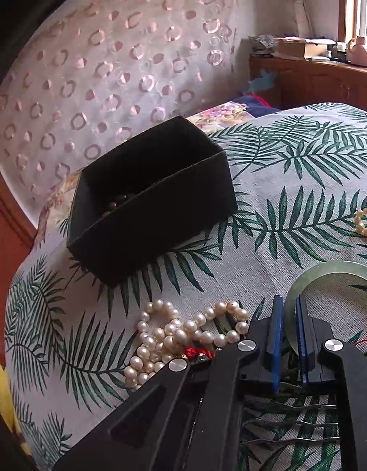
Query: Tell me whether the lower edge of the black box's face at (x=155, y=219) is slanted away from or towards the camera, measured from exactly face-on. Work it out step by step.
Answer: Normal (right, down, forward): [0.33, 0.61, -0.72]
Result: Away from the camera
